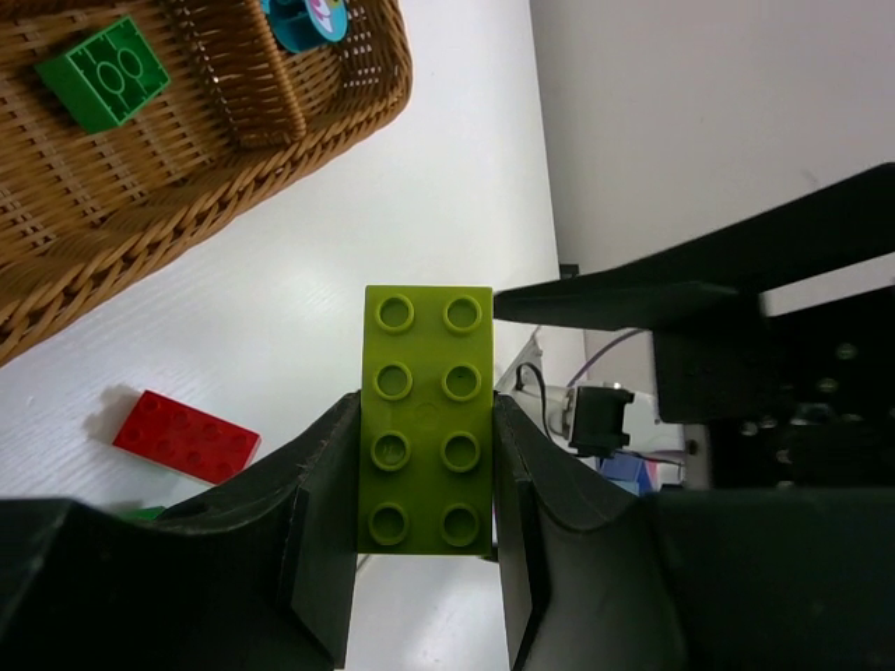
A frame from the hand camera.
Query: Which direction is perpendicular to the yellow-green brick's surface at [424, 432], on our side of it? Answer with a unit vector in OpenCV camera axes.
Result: [0.05, -0.20, -0.98]
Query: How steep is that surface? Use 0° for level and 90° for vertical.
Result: 59 degrees
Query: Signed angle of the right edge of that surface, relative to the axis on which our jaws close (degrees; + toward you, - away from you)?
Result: -3
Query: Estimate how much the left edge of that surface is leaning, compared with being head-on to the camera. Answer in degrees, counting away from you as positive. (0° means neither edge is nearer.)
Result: 0
